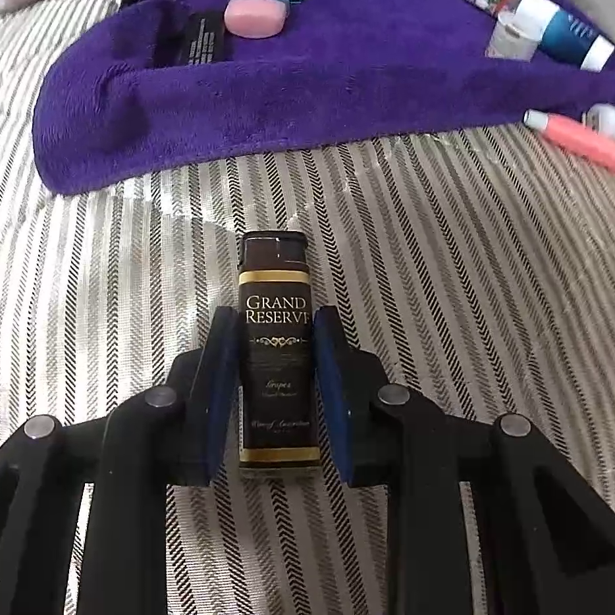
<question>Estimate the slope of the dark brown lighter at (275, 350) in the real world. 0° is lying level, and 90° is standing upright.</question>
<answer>2°</answer>
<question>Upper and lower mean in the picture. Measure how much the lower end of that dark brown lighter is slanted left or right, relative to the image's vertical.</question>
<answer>right by 1°</answer>
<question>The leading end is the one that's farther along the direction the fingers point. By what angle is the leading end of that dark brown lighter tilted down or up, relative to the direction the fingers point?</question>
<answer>up by 42°</answer>
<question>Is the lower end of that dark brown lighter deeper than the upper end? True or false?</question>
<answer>false</answer>
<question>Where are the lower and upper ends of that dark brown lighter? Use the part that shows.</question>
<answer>(278, 469) and (272, 230)</answer>
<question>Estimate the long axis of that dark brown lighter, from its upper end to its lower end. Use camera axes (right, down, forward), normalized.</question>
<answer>x=0.05, y=0.94, z=-0.33</answer>
